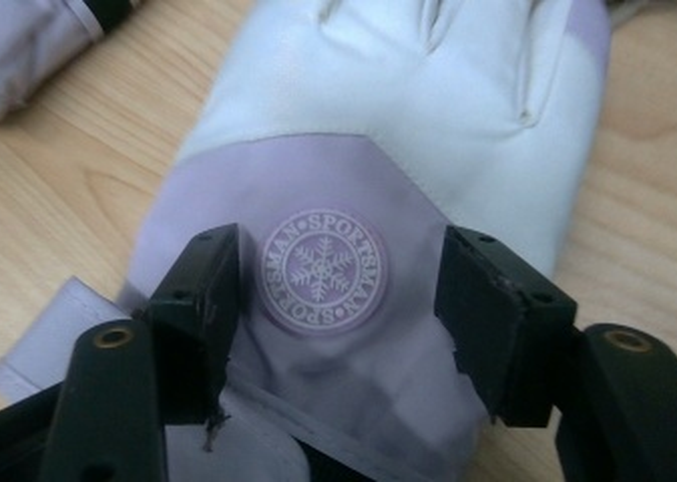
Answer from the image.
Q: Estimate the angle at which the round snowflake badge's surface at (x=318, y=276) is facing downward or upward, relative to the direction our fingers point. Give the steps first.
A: Normal (right, down, forward): [0.02, -0.21, -0.98]
Fingers: [-0.09, -0.31, 0.95]
Result: 30° upward
